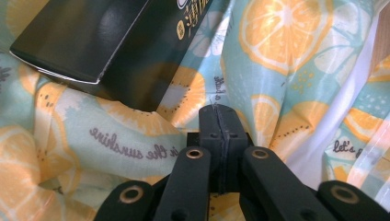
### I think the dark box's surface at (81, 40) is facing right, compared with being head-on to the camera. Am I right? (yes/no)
no

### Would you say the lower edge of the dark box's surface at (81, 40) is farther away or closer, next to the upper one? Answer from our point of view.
closer

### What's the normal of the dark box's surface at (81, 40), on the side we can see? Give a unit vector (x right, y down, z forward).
(-0.12, -0.34, -0.93)

